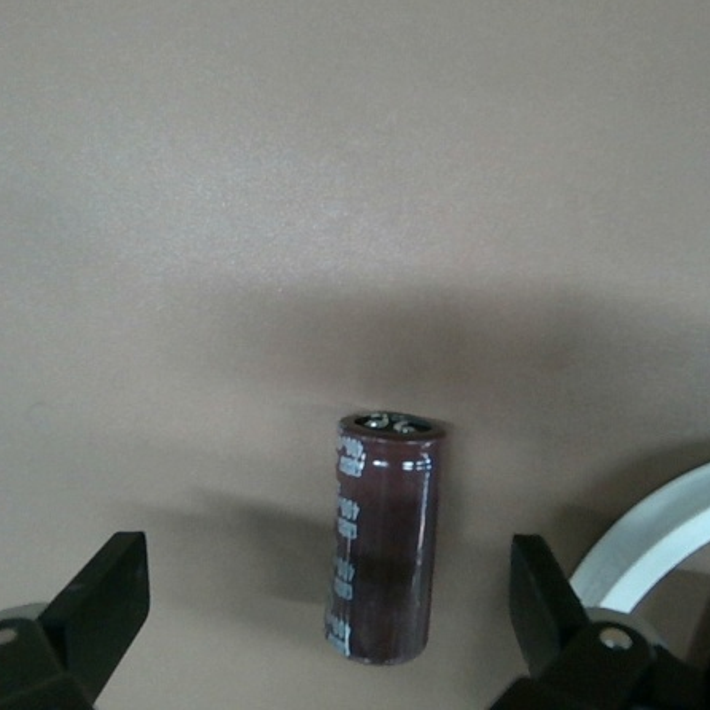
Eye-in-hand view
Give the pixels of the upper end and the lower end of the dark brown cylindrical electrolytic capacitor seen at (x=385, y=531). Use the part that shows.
(x=390, y=412) and (x=378, y=664)
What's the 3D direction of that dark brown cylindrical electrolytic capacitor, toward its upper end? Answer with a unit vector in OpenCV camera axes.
x=0.04, y=-0.99, z=-0.11
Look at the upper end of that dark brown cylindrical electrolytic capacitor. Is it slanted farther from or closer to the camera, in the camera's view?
Closer
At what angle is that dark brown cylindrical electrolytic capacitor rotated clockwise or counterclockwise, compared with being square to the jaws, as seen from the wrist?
CW by 4 degrees
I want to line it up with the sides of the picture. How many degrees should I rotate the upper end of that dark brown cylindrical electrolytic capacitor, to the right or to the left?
Turn it left by 3 degrees
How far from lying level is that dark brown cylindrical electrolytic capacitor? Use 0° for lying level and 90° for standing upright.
1 degree
